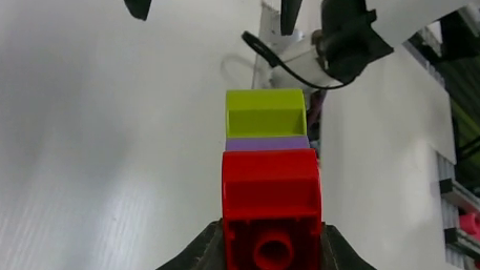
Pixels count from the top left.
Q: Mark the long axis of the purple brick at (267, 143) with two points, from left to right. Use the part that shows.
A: (226, 145) and (309, 142)
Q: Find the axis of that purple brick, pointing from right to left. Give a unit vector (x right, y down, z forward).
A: [-0.99, 0.04, -0.10]
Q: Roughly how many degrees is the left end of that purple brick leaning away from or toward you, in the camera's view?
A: 9 degrees toward
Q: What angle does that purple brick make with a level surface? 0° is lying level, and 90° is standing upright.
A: 35 degrees
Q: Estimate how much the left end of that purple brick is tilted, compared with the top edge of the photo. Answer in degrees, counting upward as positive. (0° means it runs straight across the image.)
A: -2
